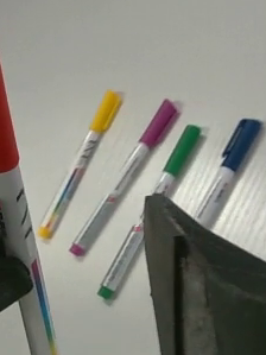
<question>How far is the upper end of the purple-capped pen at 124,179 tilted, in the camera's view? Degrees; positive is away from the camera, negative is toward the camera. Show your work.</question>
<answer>Ends: upper 172,103; lower 75,255
Axis, lower to upper (right, down, forward): [0.53, -0.84, 0.12]
Result: 6</answer>
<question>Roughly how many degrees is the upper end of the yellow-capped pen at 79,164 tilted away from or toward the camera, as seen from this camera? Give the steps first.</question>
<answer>Ends: upper 116,92; lower 42,237
Axis, lower to upper (right, down, forward): [0.42, -0.89, 0.19]
Result: 9° away</answer>
